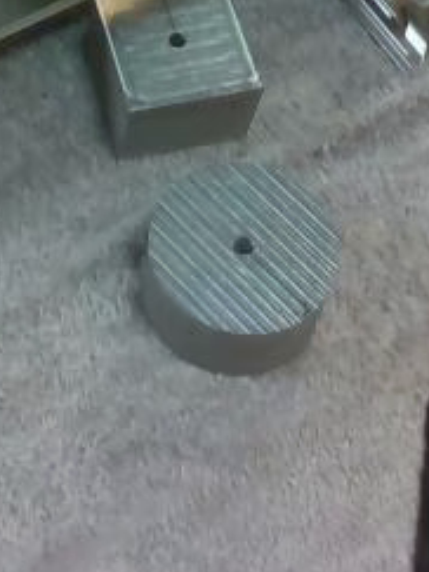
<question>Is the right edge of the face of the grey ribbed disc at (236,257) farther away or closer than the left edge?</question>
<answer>farther away</answer>
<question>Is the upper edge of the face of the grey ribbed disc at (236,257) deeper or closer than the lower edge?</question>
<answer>deeper</answer>
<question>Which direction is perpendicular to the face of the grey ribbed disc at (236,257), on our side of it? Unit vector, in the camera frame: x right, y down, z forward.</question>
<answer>(0.12, -0.39, -0.91)</answer>
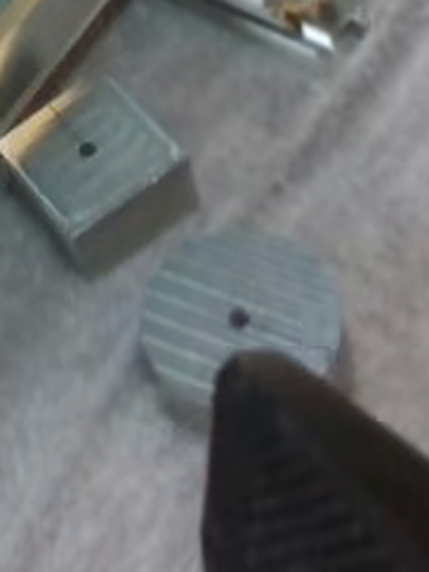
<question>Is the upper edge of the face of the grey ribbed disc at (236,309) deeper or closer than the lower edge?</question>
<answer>deeper</answer>
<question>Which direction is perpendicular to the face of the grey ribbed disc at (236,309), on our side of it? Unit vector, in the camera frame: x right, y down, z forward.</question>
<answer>(-0.15, -0.40, -0.90)</answer>
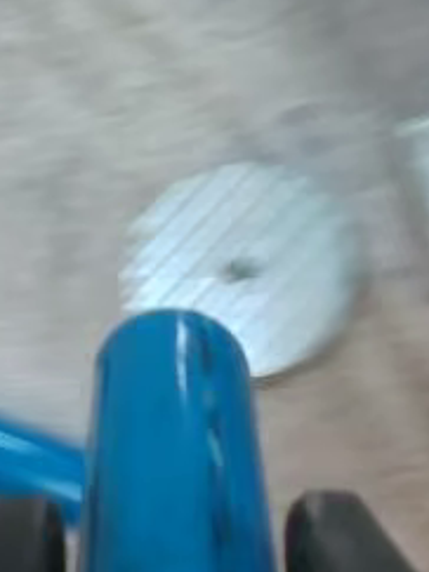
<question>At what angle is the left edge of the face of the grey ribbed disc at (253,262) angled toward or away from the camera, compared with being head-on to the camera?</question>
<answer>1° away from the camera</answer>
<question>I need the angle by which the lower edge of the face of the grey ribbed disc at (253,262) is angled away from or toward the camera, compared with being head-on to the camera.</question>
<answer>10° toward the camera</answer>
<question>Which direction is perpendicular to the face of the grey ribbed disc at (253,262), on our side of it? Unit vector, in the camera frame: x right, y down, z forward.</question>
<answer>(-0.04, -0.16, -0.99)</answer>
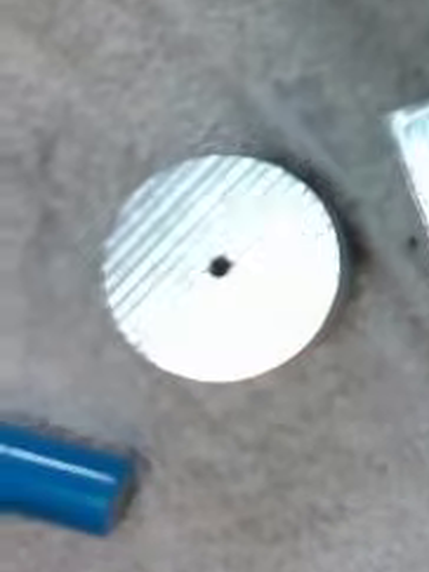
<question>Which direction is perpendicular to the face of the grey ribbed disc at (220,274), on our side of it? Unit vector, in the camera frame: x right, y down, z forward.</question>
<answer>(-0.20, 0.00, -0.98)</answer>
